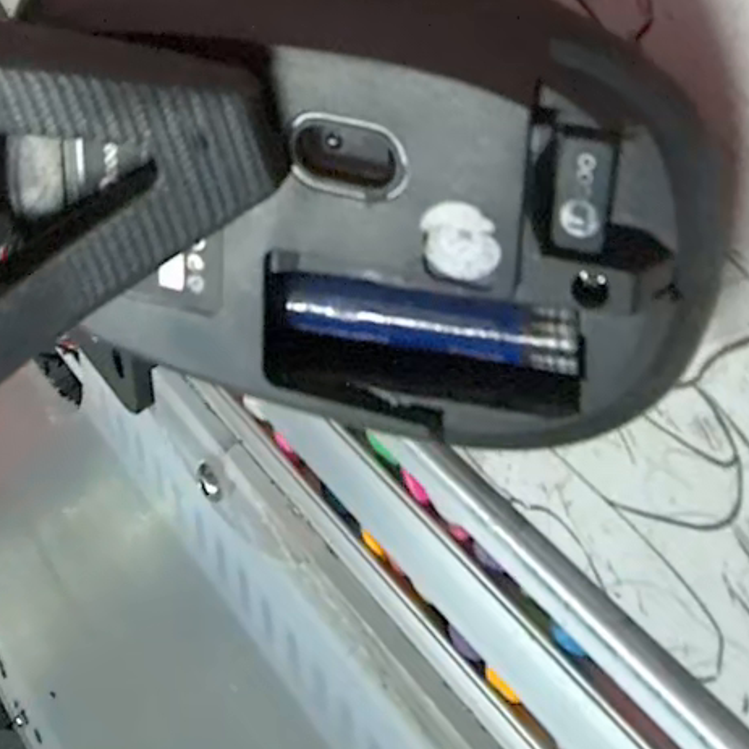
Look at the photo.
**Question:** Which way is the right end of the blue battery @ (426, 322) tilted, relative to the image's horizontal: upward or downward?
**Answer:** Down.

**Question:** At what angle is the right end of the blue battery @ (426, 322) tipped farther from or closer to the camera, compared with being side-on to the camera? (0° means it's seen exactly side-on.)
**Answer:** 3 deg closer.

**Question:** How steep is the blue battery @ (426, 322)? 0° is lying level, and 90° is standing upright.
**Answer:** 39 deg.

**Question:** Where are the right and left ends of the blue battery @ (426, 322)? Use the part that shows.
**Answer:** (581, 347) and (276, 299)

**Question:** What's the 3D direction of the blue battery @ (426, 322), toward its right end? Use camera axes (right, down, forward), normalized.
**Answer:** [0.99, 0.14, -0.09]

